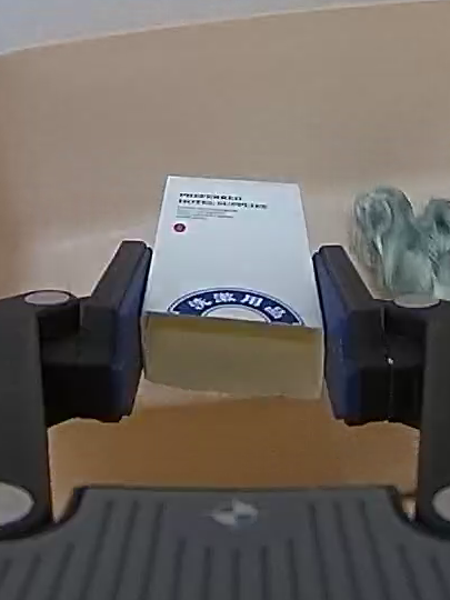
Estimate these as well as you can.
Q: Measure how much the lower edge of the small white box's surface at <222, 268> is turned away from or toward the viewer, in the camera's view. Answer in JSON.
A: {"direction": "toward", "degrees": 52}
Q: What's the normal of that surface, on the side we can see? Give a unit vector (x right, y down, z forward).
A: [0.09, -0.77, -0.64]
